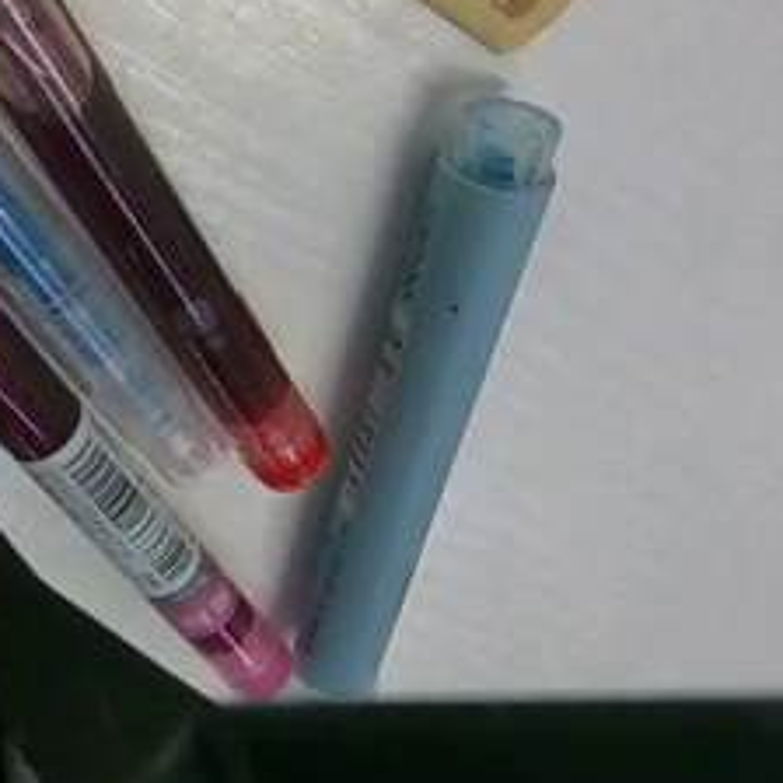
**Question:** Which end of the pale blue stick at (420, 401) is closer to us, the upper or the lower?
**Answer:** the upper end

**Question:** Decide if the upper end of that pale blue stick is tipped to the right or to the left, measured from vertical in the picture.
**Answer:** to the right

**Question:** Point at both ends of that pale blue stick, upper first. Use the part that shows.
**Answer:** (522, 99) and (319, 692)

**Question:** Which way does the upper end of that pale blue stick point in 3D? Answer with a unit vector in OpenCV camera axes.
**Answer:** x=0.24, y=-0.77, z=-0.59

